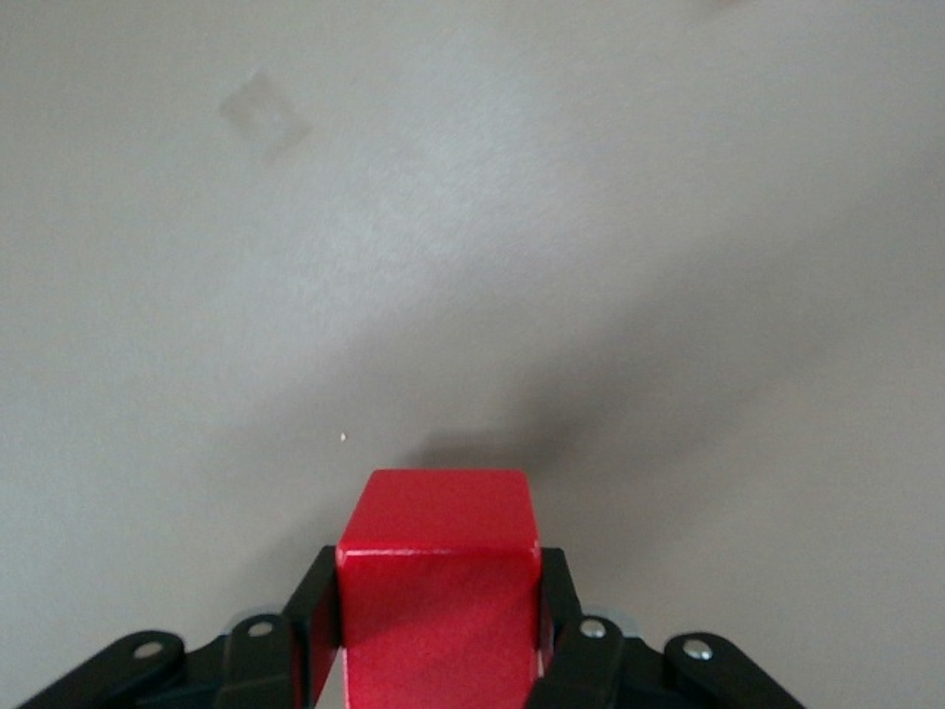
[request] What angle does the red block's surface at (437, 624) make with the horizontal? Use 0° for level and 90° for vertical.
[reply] 1°
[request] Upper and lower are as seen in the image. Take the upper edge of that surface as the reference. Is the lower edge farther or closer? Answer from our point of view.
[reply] Farther
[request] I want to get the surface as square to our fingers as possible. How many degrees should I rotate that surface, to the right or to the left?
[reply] Turn it 2° left
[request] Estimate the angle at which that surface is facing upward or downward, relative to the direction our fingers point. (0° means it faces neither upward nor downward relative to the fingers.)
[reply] 2° down
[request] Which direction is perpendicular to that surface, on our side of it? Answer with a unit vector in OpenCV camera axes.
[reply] (0.03, 0.11, -0.99)
